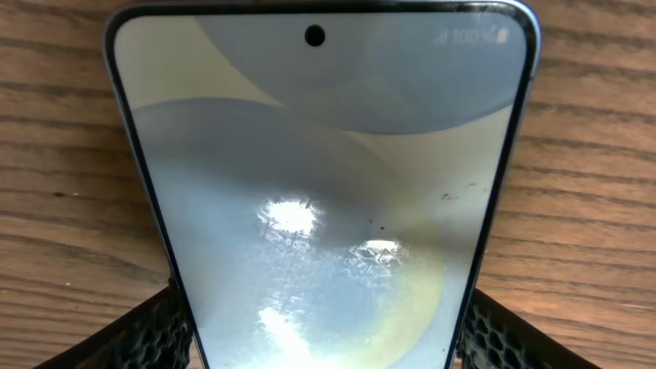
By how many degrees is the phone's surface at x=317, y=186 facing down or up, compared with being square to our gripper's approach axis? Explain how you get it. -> Normal (right, down, forward): (-0.02, 0.45, -0.89)
Fingers: (0.01, -0.44, 0.90)
Result: 1° down
